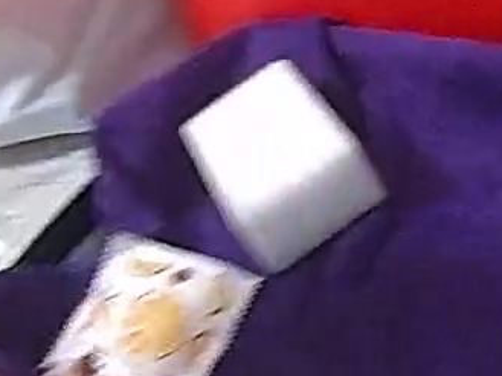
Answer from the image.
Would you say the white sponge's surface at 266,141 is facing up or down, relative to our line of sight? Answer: Up.
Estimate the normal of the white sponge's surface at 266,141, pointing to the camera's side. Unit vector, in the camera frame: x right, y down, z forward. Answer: x=-0.48, y=-0.65, z=-0.58
